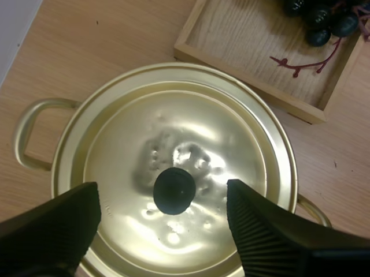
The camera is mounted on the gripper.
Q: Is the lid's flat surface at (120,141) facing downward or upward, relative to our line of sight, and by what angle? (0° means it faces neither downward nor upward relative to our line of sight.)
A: Downward by 1 deg.
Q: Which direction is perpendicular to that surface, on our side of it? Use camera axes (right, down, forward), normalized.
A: (-0.01, 0.00, -1.00)
